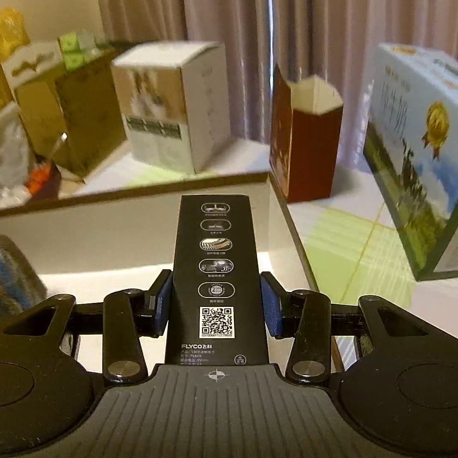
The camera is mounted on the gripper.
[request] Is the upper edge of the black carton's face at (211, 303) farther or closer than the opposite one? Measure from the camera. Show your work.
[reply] Normal (right, down, forward): (0.00, -0.76, -0.66)
Result: farther
